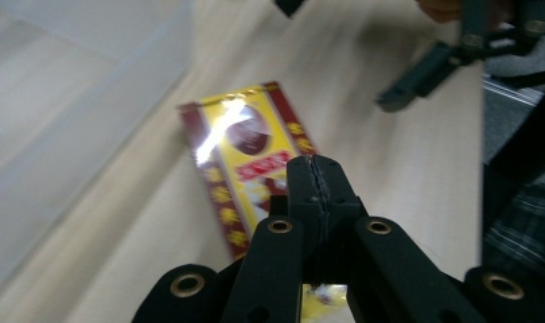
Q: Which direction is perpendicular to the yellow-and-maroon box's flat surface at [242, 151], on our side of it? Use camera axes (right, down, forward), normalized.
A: [0.07, -0.48, -0.87]
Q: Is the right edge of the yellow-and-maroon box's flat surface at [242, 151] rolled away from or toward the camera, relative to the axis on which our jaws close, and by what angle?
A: 6° away
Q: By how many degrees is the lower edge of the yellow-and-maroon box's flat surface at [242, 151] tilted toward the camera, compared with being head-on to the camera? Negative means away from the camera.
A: 31
